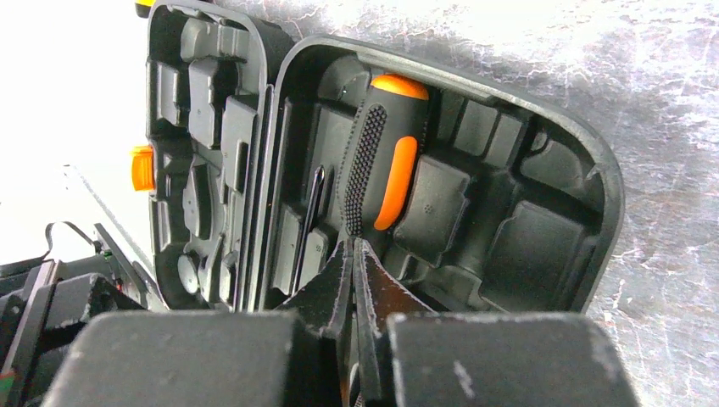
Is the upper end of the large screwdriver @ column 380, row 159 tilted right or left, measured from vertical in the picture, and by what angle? 15° right
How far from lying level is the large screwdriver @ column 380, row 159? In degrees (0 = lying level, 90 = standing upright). 5°
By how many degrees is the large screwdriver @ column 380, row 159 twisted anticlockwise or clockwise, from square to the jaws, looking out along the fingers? 17° clockwise
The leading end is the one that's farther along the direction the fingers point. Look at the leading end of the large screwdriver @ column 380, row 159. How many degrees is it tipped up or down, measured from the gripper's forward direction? 59° up
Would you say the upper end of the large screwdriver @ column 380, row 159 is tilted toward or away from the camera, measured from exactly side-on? Toward
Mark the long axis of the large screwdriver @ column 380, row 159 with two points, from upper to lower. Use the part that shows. column 403, row 76 and column 359, row 237
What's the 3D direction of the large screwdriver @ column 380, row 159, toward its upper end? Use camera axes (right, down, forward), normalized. [0.24, -0.92, -0.32]
